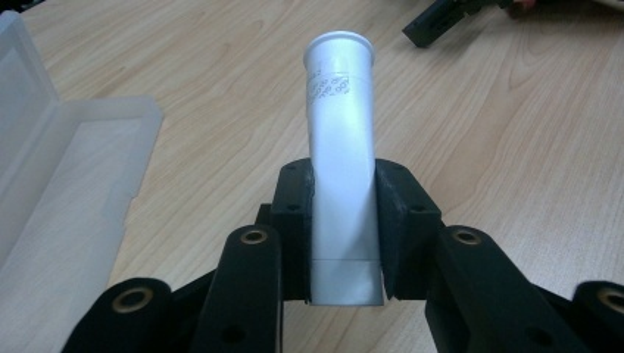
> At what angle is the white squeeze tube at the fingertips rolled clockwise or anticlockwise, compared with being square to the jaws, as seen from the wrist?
Anticlockwise by 2°
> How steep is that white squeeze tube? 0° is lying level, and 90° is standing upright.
18°
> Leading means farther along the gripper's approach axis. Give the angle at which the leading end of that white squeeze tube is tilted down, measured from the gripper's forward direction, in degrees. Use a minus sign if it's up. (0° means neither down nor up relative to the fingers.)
-57
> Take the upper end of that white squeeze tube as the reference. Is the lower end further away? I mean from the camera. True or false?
False
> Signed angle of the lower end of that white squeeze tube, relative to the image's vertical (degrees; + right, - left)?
2
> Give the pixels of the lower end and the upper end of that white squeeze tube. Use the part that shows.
column 347, row 305 and column 336, row 31
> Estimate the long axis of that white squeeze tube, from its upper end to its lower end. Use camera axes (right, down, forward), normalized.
[0.02, 0.97, -0.26]
